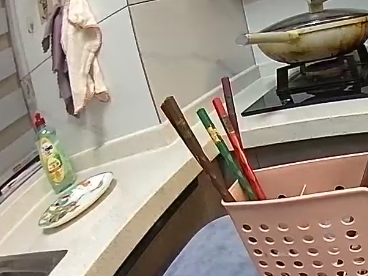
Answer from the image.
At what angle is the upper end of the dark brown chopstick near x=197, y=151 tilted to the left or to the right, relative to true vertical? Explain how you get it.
Ends: upper x=164, y=99; lower x=232, y=202
Axis, lower to upper (right, down, forward): [-0.57, -0.80, -0.16]
Up: [-0.38, -0.90, -0.21]
Result: 13 deg left
